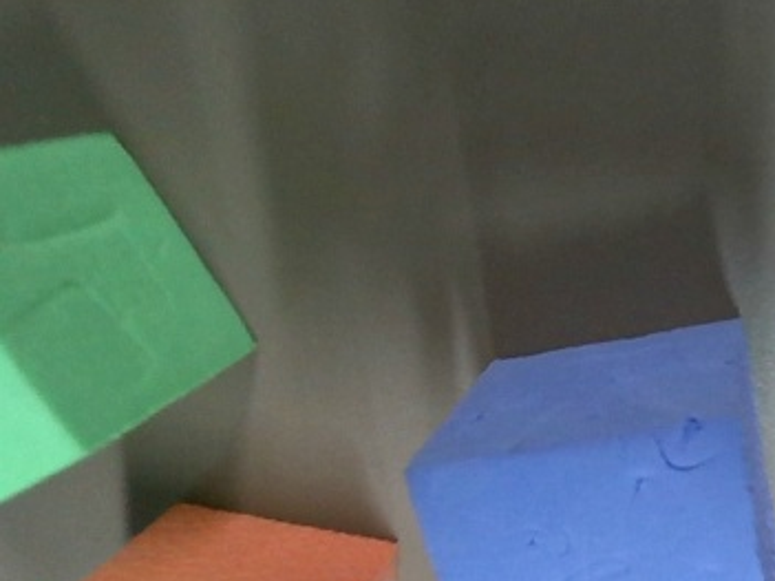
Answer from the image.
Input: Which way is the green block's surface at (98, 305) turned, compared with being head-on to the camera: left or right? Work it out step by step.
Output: Normal (right, down, forward): (0.78, -0.42, -0.47)
Result: Right.
